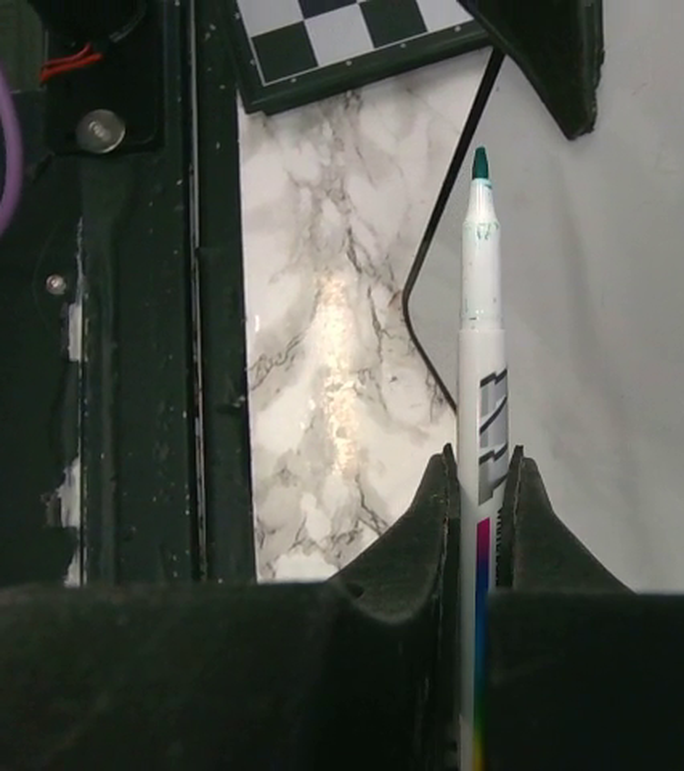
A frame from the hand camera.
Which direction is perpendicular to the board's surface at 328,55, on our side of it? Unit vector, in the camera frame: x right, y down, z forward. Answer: (-0.26, -0.16, -0.95)
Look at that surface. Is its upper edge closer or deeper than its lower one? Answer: deeper
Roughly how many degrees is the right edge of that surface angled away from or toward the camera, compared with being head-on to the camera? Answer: toward by 17 deg
